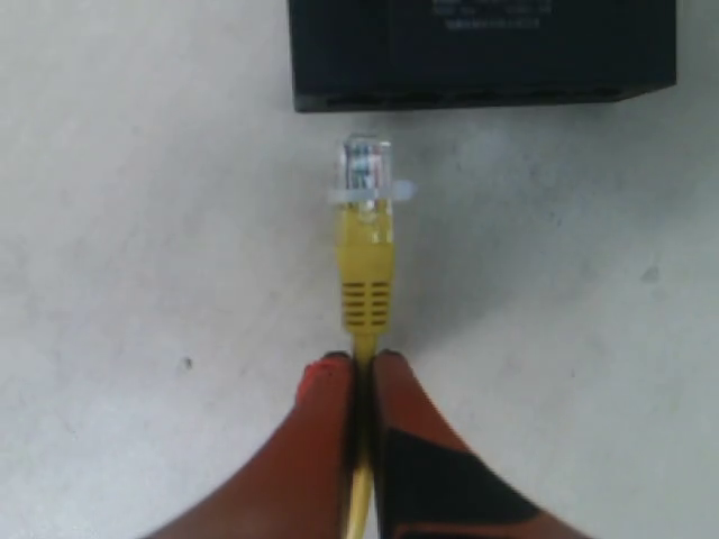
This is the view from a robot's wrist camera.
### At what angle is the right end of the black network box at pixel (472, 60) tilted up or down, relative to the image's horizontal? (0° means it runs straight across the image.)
1° up

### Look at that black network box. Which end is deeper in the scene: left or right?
right

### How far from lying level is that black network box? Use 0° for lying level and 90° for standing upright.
1°

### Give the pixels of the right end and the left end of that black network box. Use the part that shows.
(679, 55) and (292, 63)

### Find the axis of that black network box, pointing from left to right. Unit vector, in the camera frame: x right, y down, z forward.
(0.99, -0.06, 0.11)

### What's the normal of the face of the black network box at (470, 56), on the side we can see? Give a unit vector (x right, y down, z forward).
(0.11, 0.16, -0.98)

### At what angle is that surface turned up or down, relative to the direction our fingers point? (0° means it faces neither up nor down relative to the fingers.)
14° up

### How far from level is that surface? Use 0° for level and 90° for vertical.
2°

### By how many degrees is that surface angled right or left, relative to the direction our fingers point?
6° right

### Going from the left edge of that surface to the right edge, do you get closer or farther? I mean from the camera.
farther

